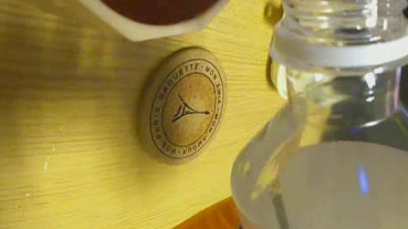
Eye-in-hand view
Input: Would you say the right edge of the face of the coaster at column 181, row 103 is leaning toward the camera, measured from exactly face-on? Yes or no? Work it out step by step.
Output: Normal (right, down, forward): [0.73, 0.16, -0.66]
Result: no
